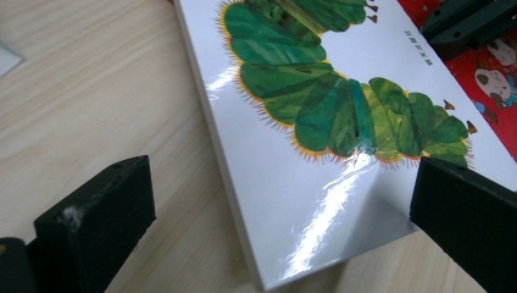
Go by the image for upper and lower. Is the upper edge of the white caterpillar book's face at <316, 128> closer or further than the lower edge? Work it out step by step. Normal (right, down, forward): x=0.18, y=-0.42, z=-0.89
Result: further
